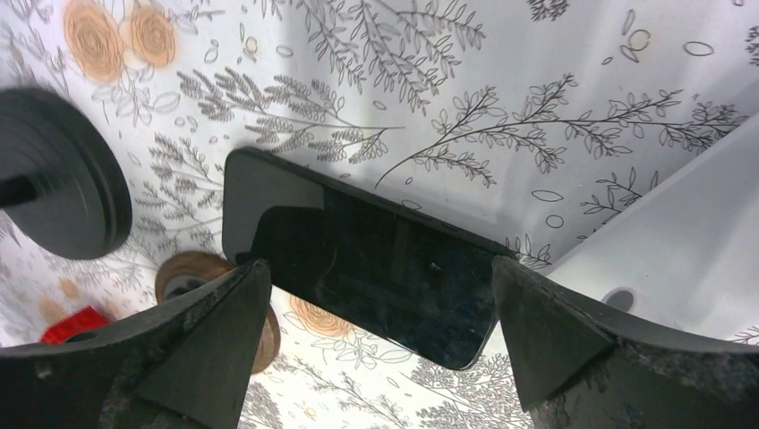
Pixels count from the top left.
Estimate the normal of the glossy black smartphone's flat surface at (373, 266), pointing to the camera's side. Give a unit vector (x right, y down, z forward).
[-0.37, 0.36, -0.86]

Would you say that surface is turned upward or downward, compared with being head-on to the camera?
downward

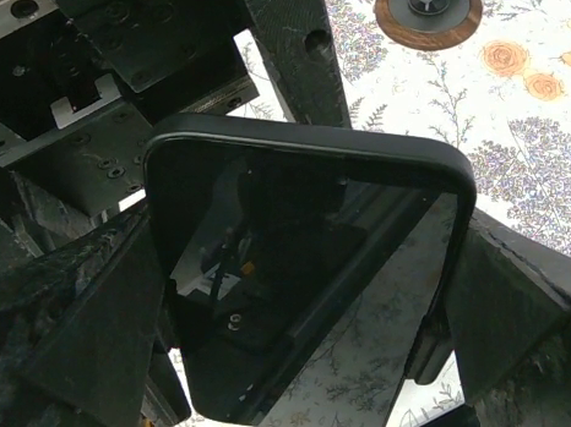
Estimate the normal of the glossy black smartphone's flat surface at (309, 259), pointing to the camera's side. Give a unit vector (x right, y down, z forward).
[-0.12, 0.66, -0.74]

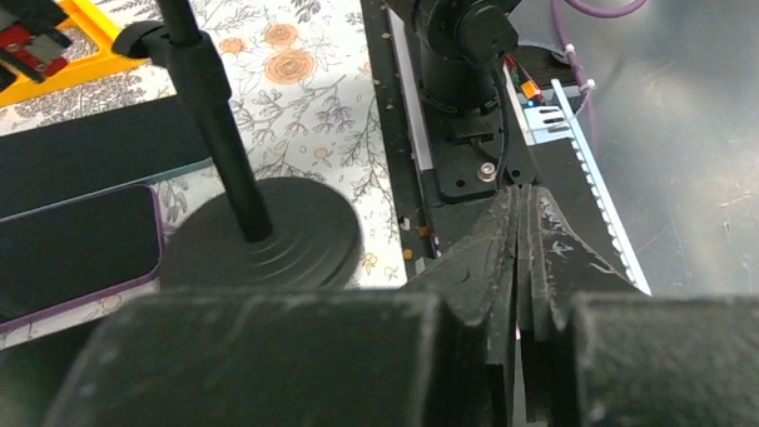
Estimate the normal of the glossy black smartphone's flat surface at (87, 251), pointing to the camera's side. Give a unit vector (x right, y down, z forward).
[-0.09, -0.50, -0.86]

